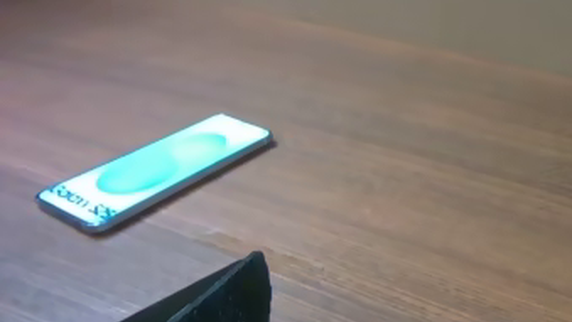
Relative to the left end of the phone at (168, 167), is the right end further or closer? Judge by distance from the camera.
Further
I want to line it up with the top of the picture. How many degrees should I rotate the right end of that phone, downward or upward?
Turn it 27° downward
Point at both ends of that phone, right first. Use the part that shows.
(262, 119) and (53, 225)
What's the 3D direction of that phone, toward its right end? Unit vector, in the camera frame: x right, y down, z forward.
[0.70, -0.45, 0.55]
